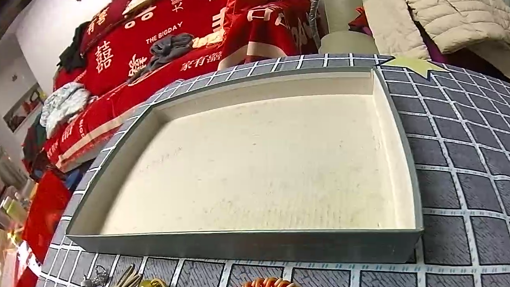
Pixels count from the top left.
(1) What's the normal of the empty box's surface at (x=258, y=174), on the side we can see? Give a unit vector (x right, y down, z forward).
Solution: x=-0.27, y=-0.78, z=-0.57
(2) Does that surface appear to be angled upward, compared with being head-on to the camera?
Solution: Yes
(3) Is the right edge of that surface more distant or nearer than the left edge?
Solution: Nearer
